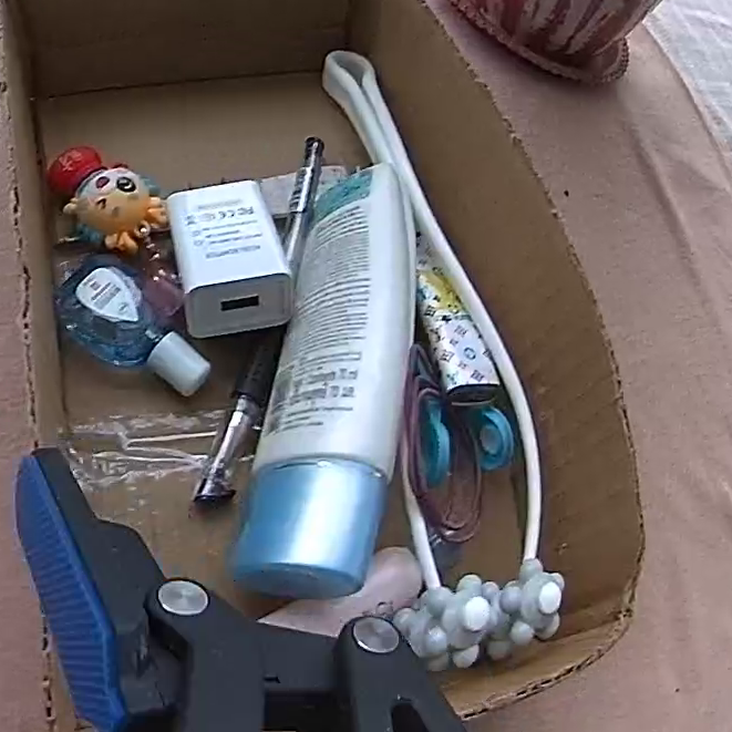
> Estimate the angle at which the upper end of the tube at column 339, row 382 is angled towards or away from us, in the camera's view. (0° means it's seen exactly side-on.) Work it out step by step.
Ends: upper column 364, row 161; lower column 282, row 598
Axis, lower to upper (right, down, forward): x=0.13, y=-0.84, z=0.53
Result: away by 34 deg
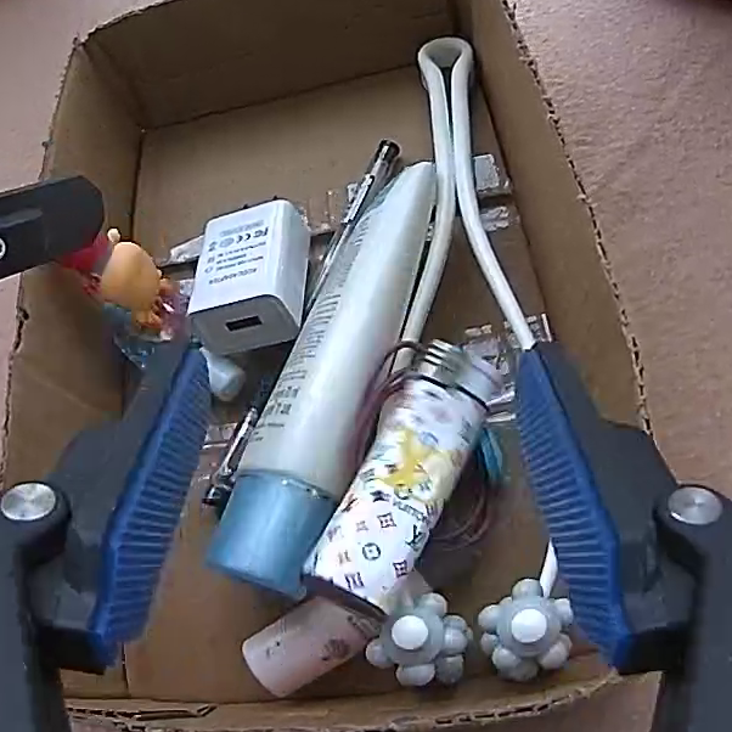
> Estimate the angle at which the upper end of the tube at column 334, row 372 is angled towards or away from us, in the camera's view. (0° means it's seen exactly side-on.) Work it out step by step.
Ends: upper column 419, row 159; lower column 246, row 582
Axis, lower to upper (right, down, forward): x=0.33, y=-0.87, z=0.36
Result: away by 22 deg
